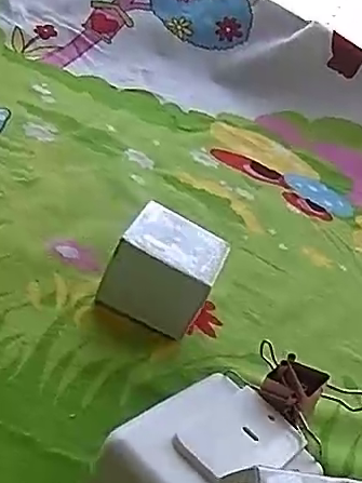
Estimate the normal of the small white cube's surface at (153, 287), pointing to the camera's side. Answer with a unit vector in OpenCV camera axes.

[-0.25, 0.41, -0.88]

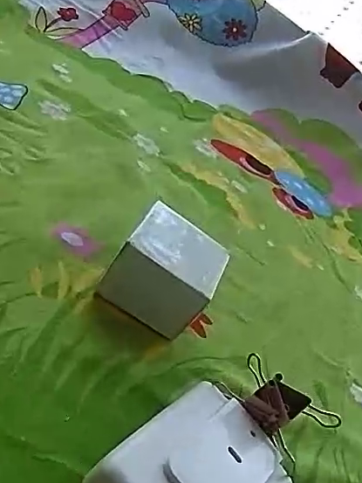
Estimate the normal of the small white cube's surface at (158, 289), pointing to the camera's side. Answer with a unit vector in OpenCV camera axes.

[-0.27, 0.47, -0.84]

